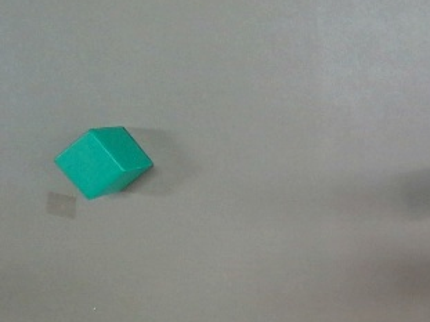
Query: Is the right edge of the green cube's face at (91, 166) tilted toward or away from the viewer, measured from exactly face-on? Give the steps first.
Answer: Normal (right, down, forward): (-0.40, 0.14, -0.91)
Result: toward the viewer
